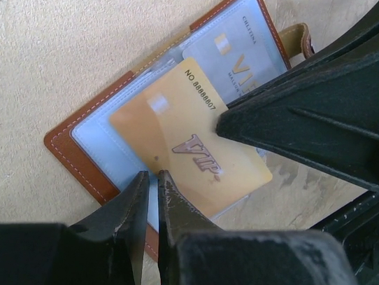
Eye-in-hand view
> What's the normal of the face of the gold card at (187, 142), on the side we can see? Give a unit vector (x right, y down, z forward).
[0.18, 0.27, -0.95]
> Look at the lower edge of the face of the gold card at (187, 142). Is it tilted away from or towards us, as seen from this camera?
Away.
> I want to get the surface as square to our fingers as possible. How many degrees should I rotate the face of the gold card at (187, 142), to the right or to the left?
Turn it 6° left.
